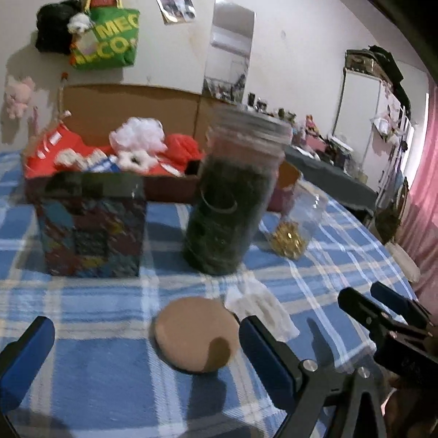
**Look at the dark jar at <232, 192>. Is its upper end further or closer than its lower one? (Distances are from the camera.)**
closer

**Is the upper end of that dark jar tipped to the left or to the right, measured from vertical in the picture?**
right

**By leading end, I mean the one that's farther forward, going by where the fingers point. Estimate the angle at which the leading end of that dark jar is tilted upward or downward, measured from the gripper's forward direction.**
down by 66°

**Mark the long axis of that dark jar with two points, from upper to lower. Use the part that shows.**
<252, 110> and <206, 273>

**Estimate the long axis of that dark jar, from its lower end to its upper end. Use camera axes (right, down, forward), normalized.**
[0.27, -0.85, -0.45]

